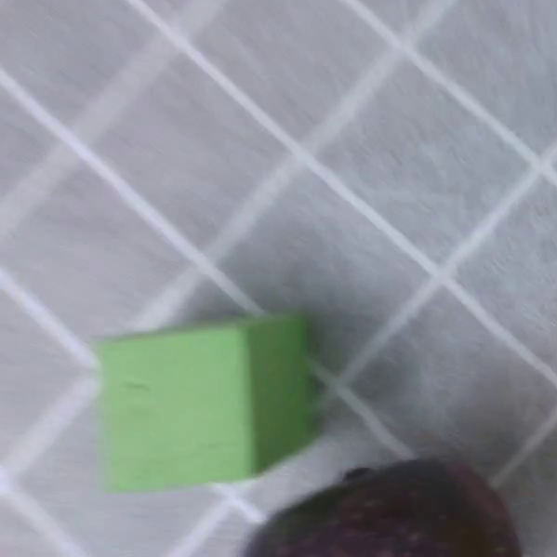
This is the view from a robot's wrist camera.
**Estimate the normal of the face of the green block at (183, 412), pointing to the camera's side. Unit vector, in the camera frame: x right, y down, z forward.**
x=-0.39, y=-0.02, z=-0.92

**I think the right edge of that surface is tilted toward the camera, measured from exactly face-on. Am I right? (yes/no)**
yes

